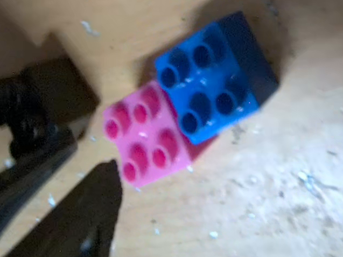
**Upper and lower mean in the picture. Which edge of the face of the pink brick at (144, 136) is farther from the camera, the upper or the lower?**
Lower.

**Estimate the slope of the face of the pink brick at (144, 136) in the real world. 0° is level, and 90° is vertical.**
9 deg.

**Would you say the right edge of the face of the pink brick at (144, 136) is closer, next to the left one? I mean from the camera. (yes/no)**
Yes.

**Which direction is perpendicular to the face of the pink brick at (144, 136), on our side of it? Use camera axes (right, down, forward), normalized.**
(-0.45, 0.37, -0.81)

